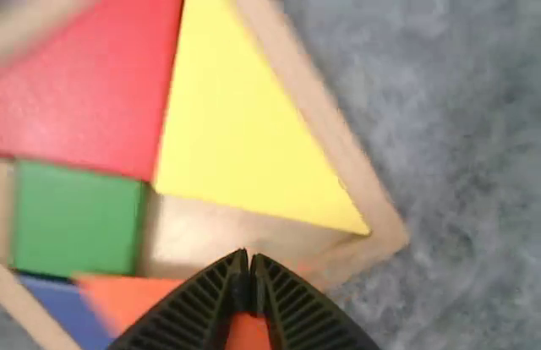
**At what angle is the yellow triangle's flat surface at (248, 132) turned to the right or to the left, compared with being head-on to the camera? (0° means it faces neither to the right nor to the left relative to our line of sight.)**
1° right.

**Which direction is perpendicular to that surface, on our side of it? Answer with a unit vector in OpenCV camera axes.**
x=0.07, y=0.17, z=-0.98

